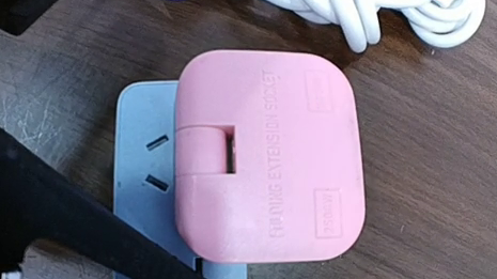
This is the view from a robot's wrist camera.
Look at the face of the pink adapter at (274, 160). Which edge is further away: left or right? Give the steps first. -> Normal (right, down, forward): x=0.12, y=-0.29, z=-0.95
Result: Right.
